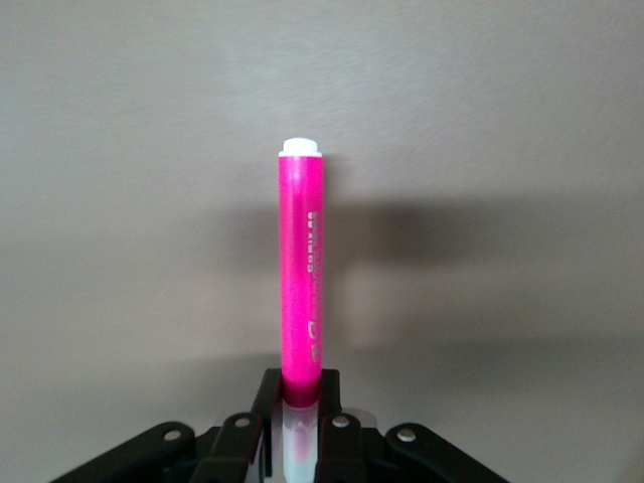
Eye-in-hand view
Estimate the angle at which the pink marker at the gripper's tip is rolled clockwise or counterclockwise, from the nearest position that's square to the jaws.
CW by 2 deg
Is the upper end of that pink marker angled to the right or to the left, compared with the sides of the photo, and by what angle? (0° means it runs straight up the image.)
right by 1 deg
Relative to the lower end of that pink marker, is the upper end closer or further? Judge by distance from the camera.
closer
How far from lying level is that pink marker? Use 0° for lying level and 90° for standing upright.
5 deg
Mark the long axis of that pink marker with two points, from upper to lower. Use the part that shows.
302,138 and 299,407
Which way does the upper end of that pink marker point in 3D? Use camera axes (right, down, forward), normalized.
(0.02, -0.99, -0.15)
